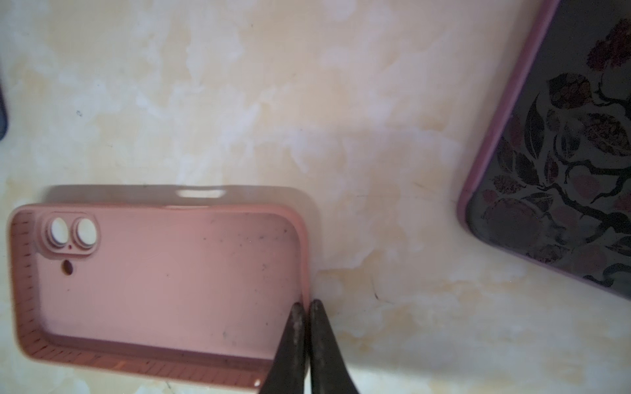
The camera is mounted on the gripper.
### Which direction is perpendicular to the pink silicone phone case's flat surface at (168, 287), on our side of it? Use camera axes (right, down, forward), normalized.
x=-0.12, y=0.12, z=-0.98

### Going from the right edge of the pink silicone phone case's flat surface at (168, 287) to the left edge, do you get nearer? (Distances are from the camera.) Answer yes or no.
no

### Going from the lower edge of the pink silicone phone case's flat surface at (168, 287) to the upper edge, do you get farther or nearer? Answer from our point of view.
nearer

